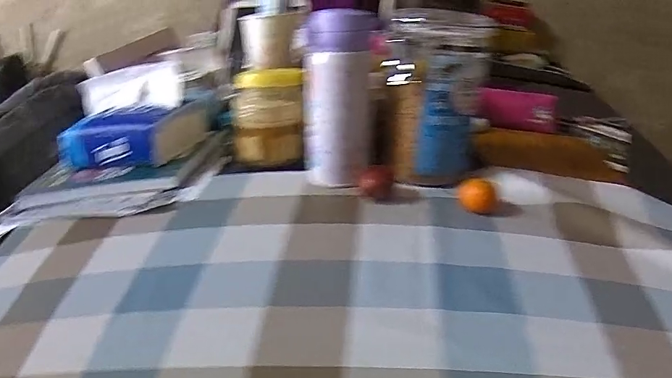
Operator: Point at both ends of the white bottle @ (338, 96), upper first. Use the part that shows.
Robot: (339, 8) and (338, 186)
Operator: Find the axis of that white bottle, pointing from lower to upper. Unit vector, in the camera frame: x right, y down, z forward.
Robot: (-0.03, -0.92, -0.40)
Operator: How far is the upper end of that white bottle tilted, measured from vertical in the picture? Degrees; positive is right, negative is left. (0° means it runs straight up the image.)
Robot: 0
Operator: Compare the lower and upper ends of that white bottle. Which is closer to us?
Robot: upper
